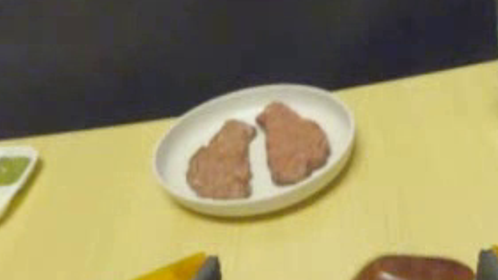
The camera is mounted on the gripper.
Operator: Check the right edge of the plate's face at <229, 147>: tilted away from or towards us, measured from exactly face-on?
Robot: Towards.
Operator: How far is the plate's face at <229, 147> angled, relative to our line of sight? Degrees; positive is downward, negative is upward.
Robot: -52
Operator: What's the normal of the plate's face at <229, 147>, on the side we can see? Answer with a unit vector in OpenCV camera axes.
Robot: (-0.29, -0.76, -0.59)
